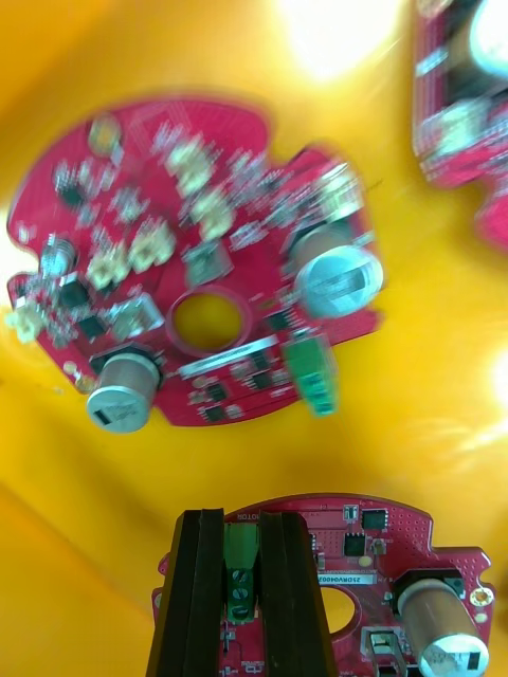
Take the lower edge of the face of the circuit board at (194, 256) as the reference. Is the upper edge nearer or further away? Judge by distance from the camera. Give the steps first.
Normal (right, down, forward): (0.03, 0.56, -0.83)
Result: Nearer.
